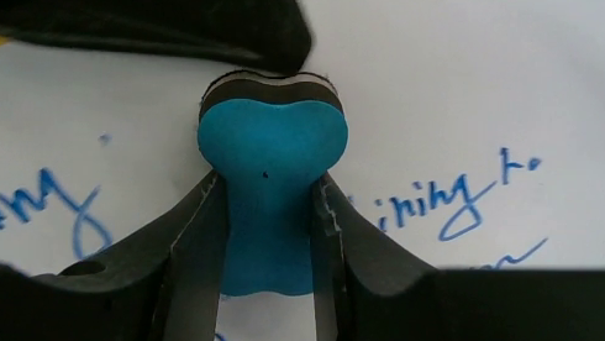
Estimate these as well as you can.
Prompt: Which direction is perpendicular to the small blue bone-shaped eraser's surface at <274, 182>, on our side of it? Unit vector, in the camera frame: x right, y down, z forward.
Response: (0.10, 0.58, -0.81)

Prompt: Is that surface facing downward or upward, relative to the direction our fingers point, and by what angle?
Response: 20 deg upward.

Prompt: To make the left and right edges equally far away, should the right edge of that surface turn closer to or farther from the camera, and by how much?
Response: Turn it 4 deg closer to the camera.

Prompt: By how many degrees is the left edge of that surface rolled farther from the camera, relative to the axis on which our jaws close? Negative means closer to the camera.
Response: -5

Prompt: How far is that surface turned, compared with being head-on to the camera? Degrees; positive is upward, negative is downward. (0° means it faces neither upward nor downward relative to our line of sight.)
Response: -37

